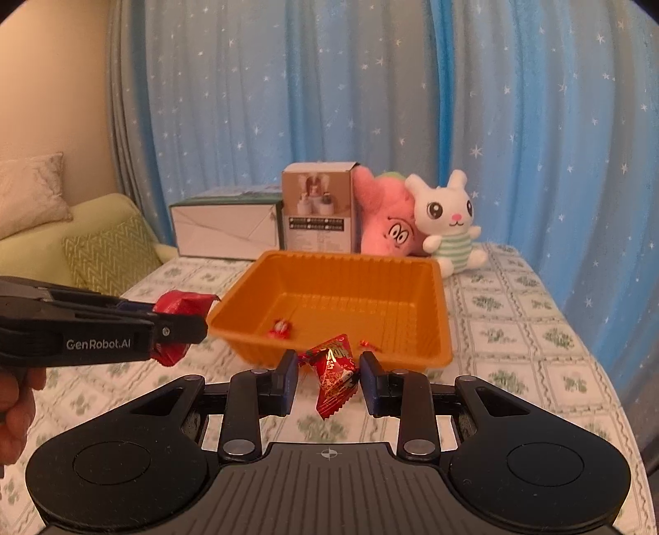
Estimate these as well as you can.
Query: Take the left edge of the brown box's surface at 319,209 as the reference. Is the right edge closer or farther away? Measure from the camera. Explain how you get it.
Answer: Normal (right, down, forward): [-0.24, 0.41, -0.88]
Result: Closer.
